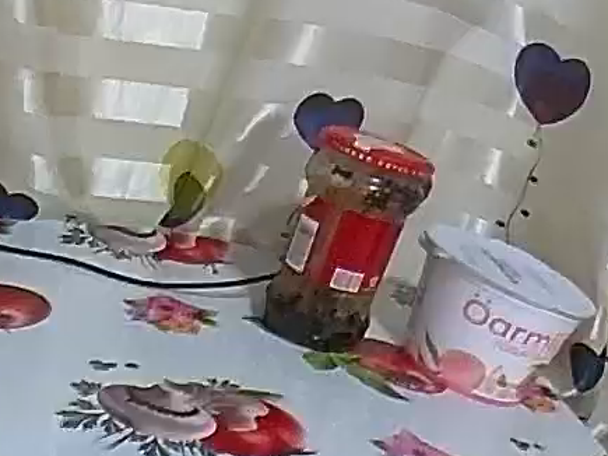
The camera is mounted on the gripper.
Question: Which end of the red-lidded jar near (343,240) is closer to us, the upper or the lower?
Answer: The upper end.

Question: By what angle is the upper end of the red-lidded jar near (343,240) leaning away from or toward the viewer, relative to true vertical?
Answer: Toward the viewer by 1°.

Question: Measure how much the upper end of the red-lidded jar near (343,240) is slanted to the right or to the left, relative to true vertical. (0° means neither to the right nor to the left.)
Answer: To the right by 2°.

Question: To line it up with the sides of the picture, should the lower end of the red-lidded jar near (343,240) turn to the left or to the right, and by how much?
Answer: Turn it to the right by 22°.

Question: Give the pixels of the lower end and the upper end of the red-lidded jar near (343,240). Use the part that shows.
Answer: (300,345) and (386,137)

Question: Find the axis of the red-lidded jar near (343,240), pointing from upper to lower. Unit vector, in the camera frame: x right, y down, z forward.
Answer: x=-0.33, y=0.91, z=0.27

